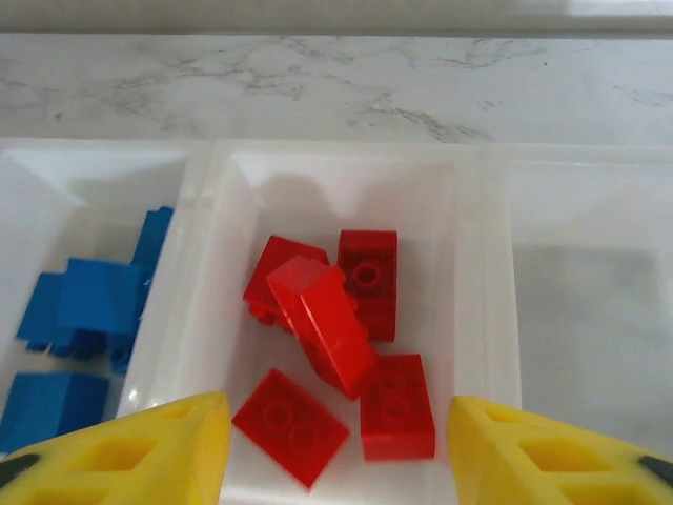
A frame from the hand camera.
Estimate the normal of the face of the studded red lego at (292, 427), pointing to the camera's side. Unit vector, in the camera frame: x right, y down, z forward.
[-0.07, -0.43, -0.90]
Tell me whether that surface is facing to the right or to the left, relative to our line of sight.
Left.
